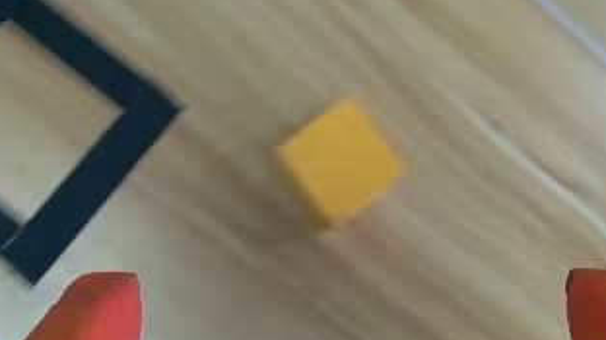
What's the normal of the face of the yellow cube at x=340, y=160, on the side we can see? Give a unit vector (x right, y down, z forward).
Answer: [0.15, -0.12, -0.98]
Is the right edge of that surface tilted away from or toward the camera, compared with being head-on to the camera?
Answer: Away from the camera
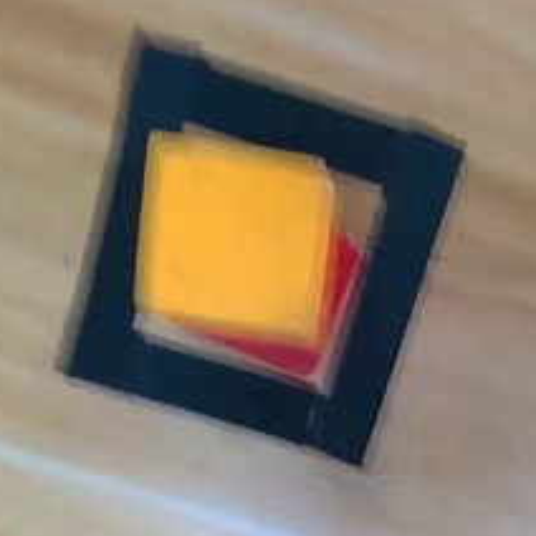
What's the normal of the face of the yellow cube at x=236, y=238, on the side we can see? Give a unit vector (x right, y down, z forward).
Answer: [-0.13, -0.11, -0.99]
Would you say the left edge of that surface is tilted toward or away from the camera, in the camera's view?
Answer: Away from the camera
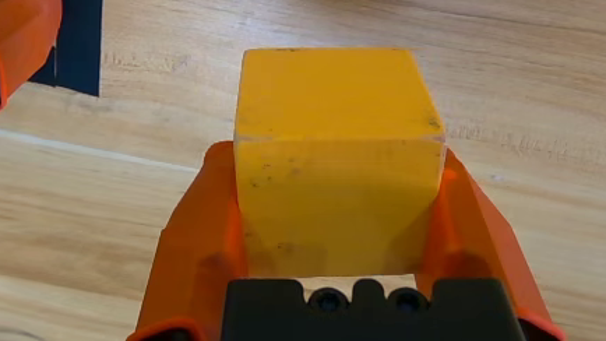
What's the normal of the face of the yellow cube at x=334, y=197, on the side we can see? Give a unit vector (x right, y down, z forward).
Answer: [0.11, 0.56, -0.82]
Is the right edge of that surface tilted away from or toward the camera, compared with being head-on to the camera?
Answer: Away from the camera
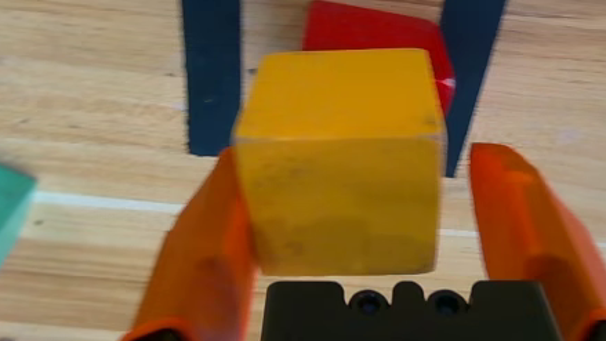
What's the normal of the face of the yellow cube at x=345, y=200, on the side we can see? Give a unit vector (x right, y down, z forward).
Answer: [-0.07, 0.59, -0.80]
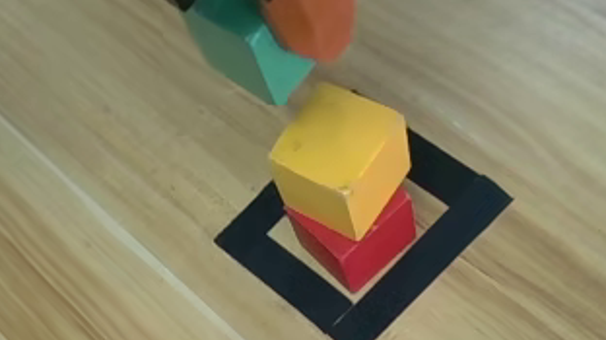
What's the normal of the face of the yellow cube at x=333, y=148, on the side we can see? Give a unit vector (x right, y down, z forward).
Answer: [-0.22, -0.52, -0.82]
